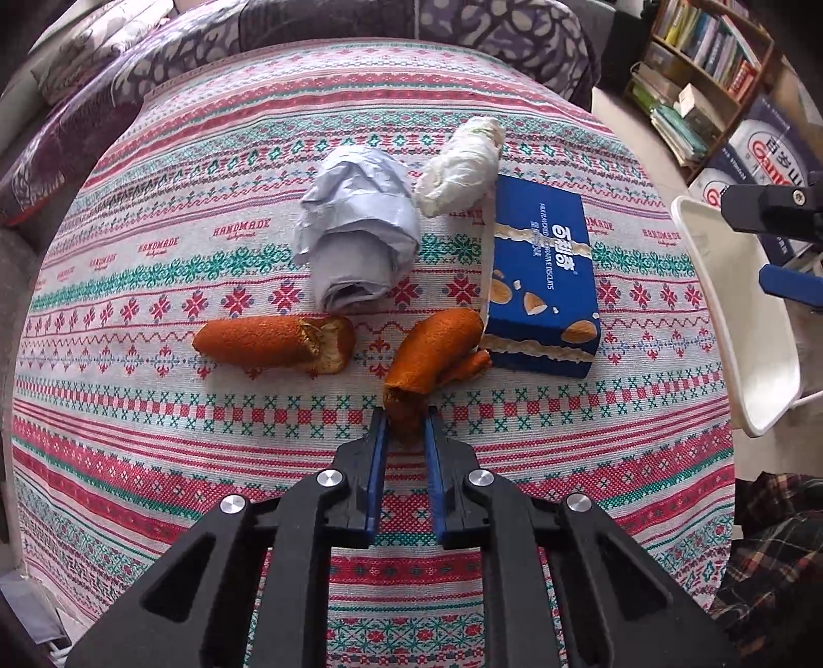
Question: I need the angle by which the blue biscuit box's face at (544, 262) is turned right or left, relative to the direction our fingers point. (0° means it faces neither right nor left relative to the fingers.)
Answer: 0°

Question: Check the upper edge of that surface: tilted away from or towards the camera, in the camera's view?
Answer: away from the camera

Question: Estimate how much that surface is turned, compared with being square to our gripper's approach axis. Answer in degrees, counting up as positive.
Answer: 35

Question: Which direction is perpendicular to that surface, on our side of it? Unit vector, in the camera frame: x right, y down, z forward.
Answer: x=0.04, y=-0.35, z=-0.94

